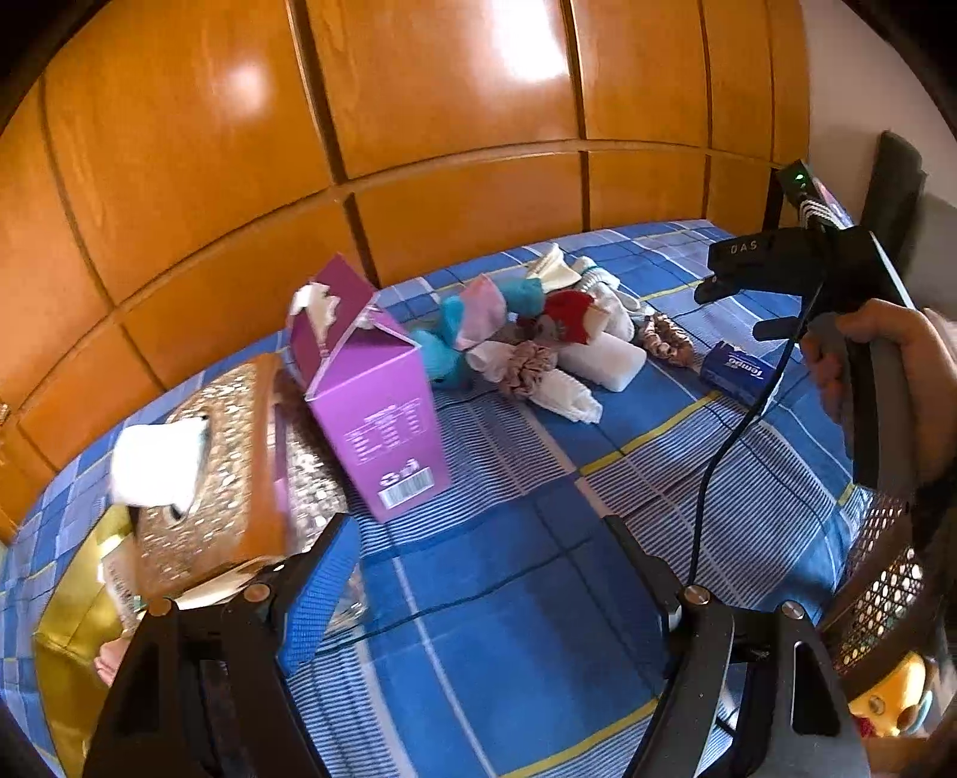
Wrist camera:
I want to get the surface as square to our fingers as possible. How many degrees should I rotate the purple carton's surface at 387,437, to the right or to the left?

turn it 33° left

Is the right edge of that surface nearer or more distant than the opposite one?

more distant

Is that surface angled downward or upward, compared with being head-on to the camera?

down

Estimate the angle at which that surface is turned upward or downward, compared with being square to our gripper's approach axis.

25° down

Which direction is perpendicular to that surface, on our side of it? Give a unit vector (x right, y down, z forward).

[0.52, 0.51, -0.69]

